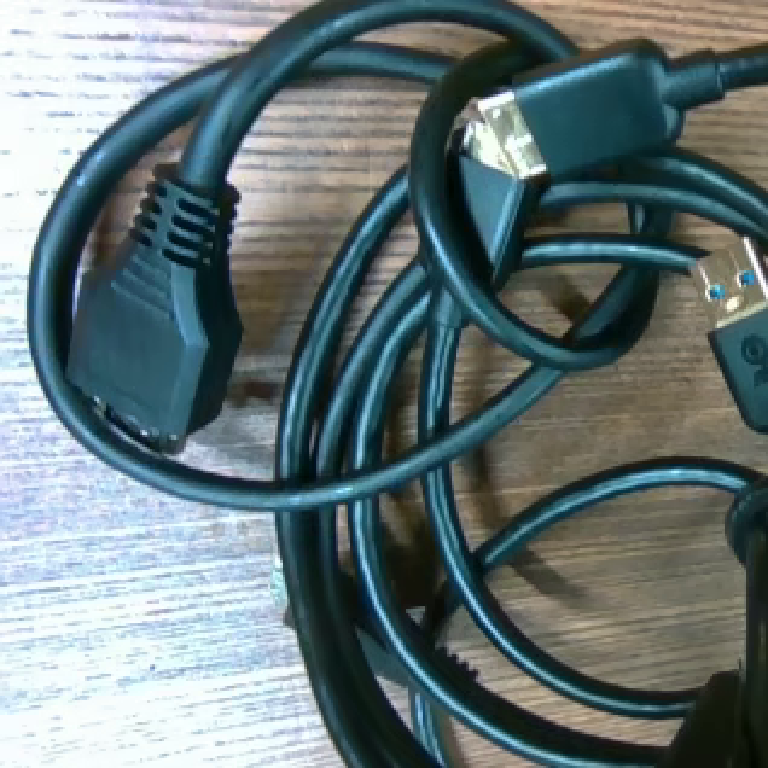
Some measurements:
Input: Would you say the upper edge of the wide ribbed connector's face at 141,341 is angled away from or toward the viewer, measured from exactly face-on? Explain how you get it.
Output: Normal (right, down, forward): [-0.50, 0.22, -0.84]
Result: toward
